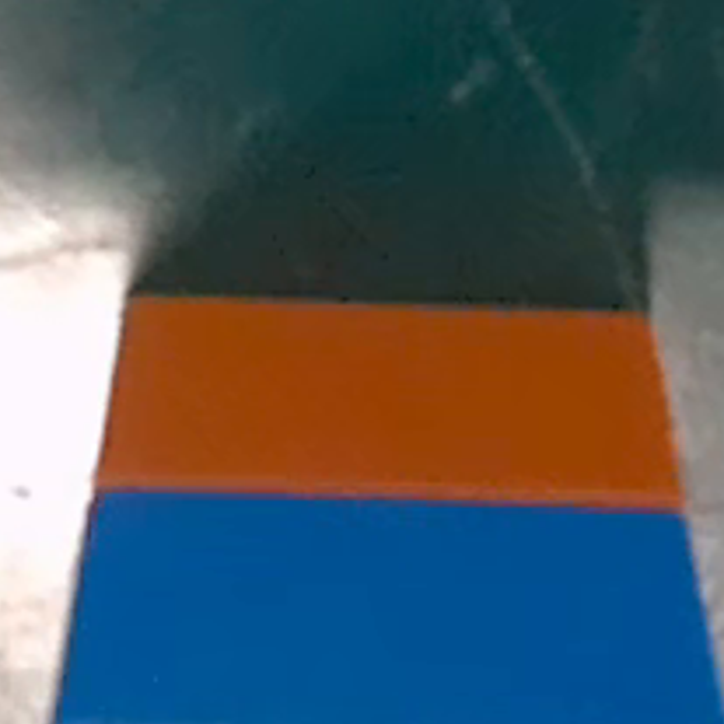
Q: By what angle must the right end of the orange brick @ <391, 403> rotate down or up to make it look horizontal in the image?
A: Turn it up by 3°.
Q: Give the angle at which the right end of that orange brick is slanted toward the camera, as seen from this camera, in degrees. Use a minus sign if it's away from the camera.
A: -2
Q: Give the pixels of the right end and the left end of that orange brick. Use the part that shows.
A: <683, 416> and <105, 390>
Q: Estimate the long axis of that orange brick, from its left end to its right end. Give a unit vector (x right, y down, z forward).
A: (1.00, 0.04, 0.03)
